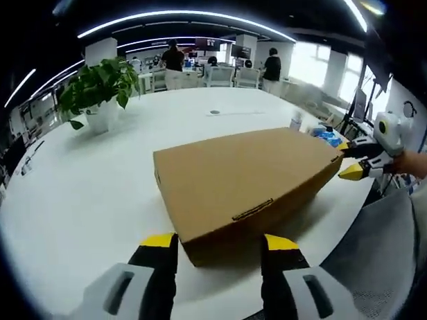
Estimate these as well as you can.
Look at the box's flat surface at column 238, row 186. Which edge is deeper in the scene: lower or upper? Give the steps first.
Normal (right, down, forward): [-0.04, -0.84, -0.54]
Result: upper
